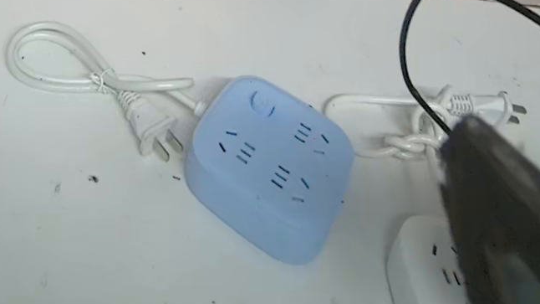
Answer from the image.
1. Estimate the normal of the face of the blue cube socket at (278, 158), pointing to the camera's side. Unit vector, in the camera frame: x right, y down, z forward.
x=0.26, y=-0.65, z=-0.71
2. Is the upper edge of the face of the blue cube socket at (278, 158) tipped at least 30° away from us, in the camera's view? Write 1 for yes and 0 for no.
1
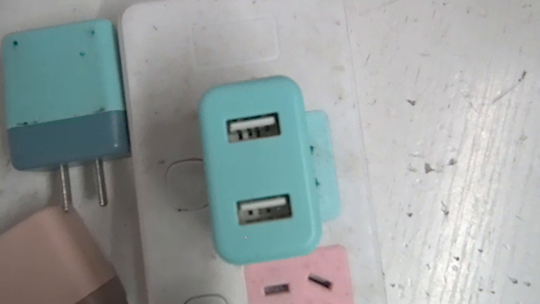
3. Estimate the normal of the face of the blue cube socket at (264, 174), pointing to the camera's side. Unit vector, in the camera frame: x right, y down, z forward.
x=0.03, y=-0.05, z=-1.00
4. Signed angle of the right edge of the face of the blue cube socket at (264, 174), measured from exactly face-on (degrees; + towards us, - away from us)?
-1
